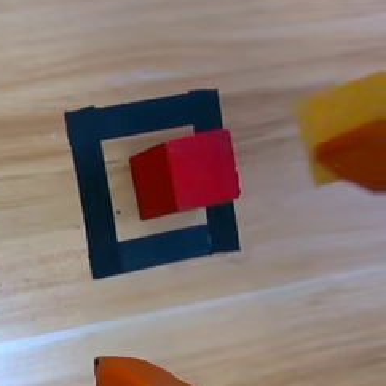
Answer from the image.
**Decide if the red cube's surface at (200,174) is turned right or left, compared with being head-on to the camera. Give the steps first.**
Normal (right, down, forward): [0.56, -0.10, -0.82]
Result: Right

